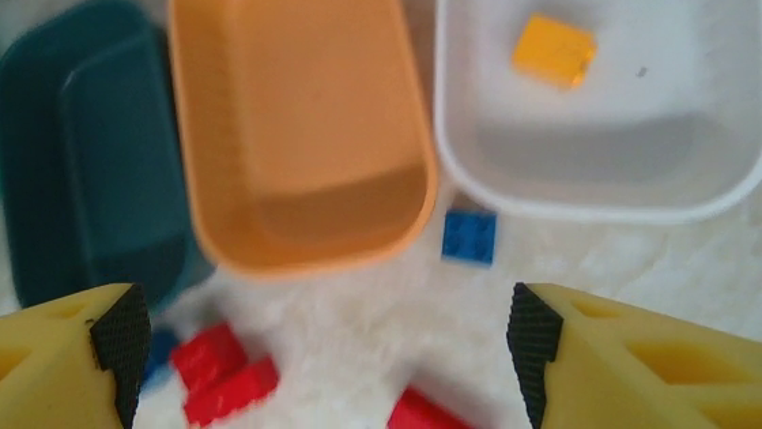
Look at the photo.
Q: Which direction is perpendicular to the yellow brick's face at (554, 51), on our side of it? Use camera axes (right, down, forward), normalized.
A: x=-0.23, y=0.05, z=-0.97
